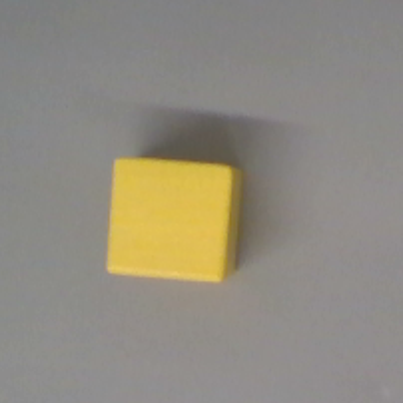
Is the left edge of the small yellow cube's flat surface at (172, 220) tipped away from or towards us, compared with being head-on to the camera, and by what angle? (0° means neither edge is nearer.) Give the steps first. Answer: Normal (right, down, forward): (-0.10, 0.04, -0.99)
Result: Away by 7 degrees.
